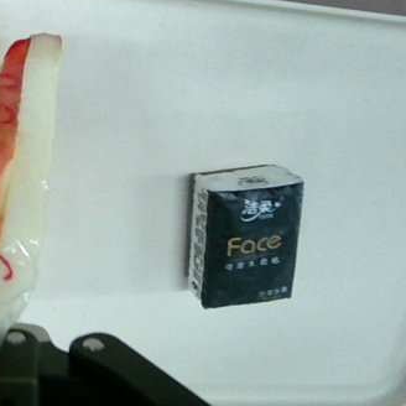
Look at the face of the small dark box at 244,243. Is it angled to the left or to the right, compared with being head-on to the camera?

right

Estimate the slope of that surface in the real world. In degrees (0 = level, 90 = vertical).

3 degrees

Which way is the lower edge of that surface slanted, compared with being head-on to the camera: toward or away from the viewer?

away

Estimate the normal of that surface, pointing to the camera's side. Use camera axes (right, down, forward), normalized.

[0.41, 0.37, -0.84]

